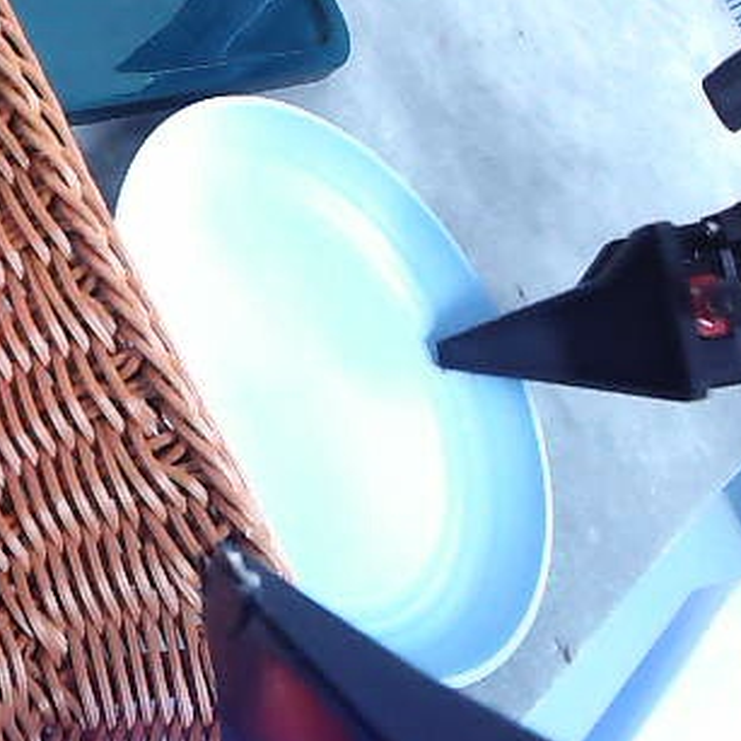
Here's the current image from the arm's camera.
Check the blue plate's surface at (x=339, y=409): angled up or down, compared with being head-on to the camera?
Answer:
Up
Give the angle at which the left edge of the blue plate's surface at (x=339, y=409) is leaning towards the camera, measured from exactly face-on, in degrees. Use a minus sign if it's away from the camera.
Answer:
51
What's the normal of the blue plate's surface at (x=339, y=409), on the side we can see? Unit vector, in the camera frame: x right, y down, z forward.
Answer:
x=0.75, y=-0.34, z=-0.56
